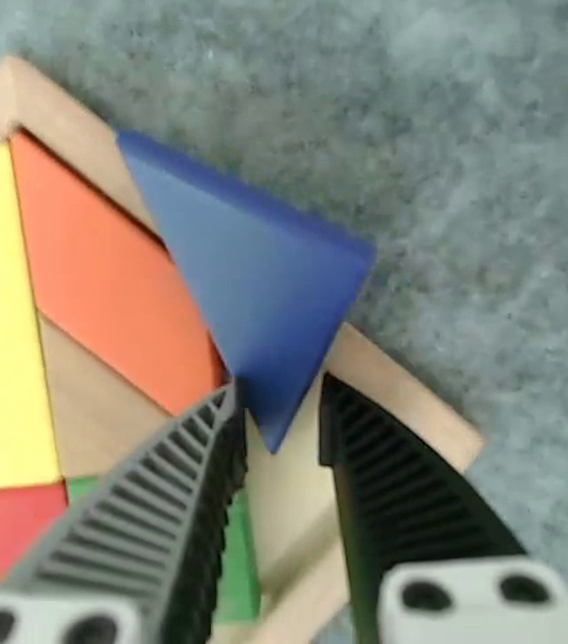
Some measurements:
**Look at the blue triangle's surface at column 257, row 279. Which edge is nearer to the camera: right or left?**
the right edge

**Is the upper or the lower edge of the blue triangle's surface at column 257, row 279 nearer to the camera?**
the upper edge

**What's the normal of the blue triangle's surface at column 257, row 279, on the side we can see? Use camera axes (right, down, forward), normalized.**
x=-0.34, y=0.26, z=-0.90

